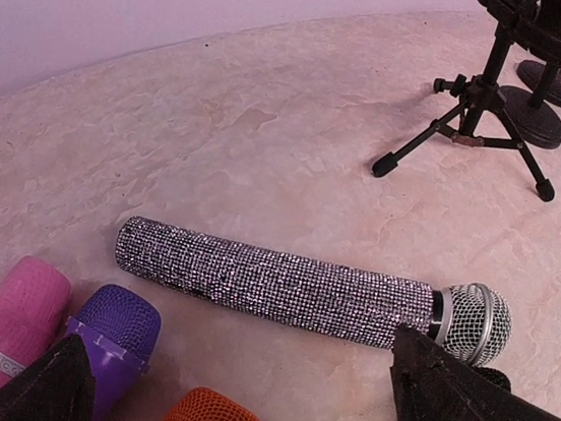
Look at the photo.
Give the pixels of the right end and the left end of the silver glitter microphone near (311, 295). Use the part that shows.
(511, 326) and (116, 243)
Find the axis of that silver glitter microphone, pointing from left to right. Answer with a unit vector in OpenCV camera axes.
x=0.97, y=0.20, z=-0.13
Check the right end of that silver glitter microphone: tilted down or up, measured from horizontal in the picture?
Down.
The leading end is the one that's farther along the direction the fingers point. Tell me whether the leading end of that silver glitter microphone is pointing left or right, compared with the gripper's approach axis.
Left.
